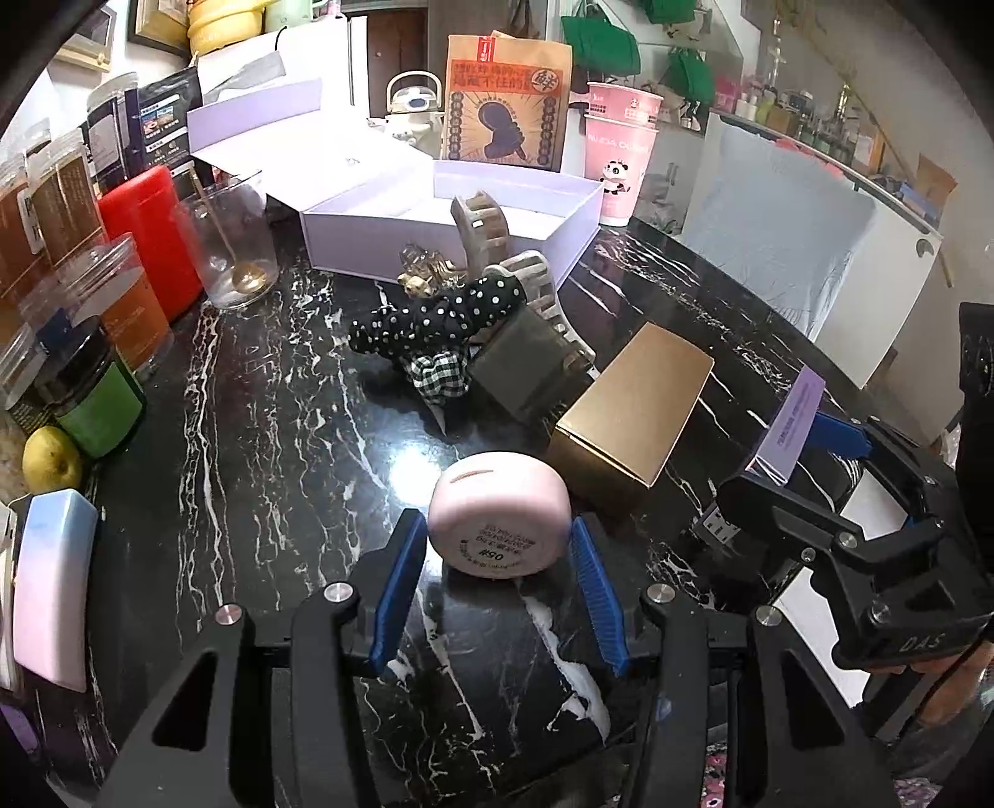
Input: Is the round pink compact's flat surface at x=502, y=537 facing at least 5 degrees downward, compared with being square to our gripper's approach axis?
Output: yes
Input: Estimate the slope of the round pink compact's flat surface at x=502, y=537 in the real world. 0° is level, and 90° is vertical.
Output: 77 degrees
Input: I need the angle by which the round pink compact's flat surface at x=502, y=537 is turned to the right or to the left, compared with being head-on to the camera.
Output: 0 degrees
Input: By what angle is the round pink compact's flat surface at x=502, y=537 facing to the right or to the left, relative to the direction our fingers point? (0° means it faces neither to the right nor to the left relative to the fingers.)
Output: 1 degree to the left
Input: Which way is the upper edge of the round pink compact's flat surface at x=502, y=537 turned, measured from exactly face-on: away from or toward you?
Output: toward me
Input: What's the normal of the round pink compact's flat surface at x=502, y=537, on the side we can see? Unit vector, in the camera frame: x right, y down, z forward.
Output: [-0.01, 0.56, -0.83]
